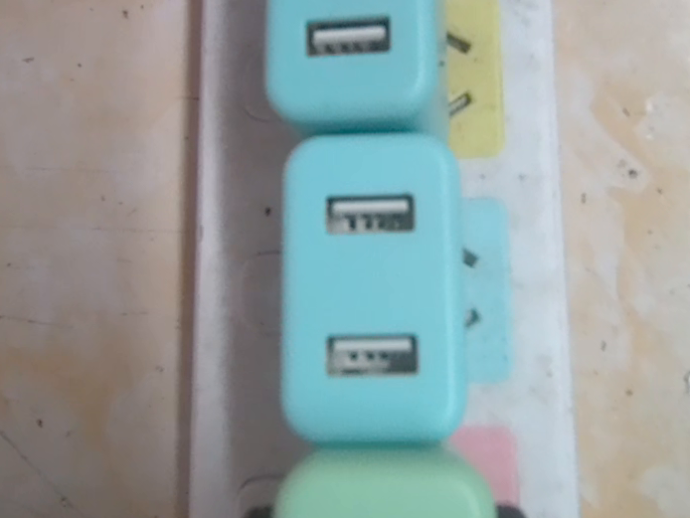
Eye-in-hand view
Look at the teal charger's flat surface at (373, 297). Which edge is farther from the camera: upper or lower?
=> The upper edge.
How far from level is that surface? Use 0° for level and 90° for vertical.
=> 11°.
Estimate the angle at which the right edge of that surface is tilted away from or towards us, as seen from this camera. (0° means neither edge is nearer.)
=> 4° towards us.
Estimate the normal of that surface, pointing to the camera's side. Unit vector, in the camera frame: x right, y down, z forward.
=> [-0.10, -0.20, -0.97]
